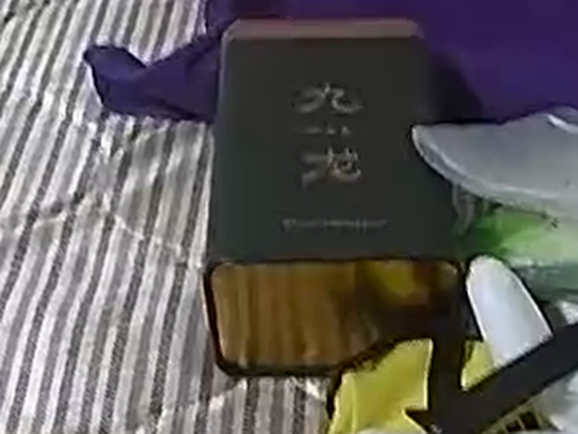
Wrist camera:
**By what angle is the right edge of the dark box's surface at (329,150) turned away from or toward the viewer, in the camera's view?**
2° toward

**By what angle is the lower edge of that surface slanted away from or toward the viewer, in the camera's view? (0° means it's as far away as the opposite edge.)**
45° toward

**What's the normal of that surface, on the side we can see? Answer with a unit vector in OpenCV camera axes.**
x=-0.05, y=-0.66, z=-0.75

